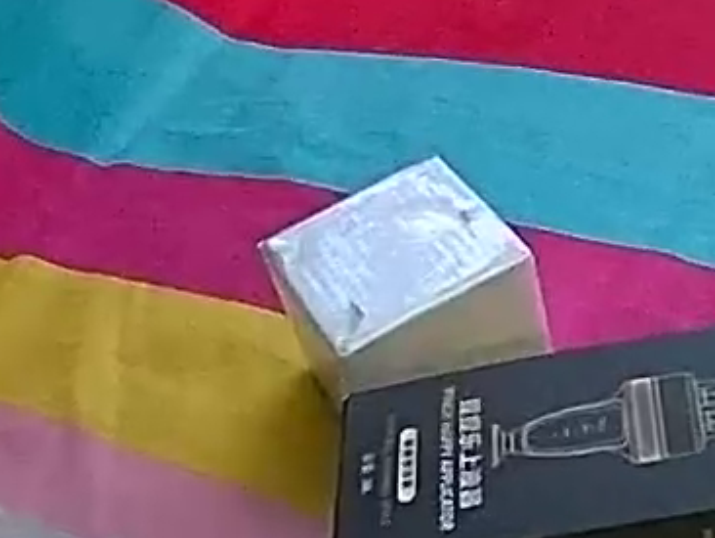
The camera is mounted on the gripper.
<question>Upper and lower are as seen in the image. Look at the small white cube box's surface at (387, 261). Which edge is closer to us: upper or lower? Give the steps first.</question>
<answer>Normal (right, down, forward): x=-0.29, y=-0.74, z=-0.61
Result: Lower</answer>
